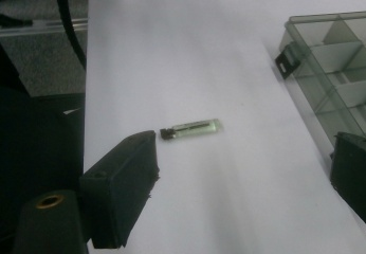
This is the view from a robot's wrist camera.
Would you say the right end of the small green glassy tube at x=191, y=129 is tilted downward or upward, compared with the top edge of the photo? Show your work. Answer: Ends: right x=220, y=124; left x=160, y=134
Result: Up.
